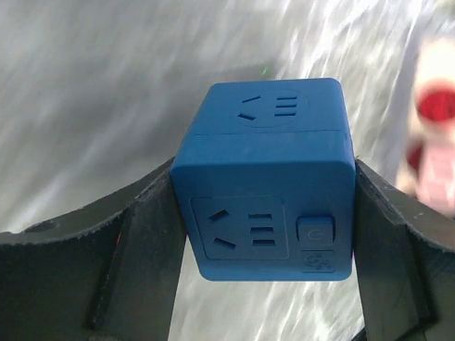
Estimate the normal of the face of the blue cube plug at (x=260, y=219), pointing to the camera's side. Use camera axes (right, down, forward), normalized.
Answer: (-0.21, 0.58, -0.79)
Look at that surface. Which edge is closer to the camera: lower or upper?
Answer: upper
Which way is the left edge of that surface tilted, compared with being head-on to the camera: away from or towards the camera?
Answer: away
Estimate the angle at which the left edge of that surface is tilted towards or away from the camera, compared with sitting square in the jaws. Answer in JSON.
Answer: {"direction": "away", "degrees": 3}
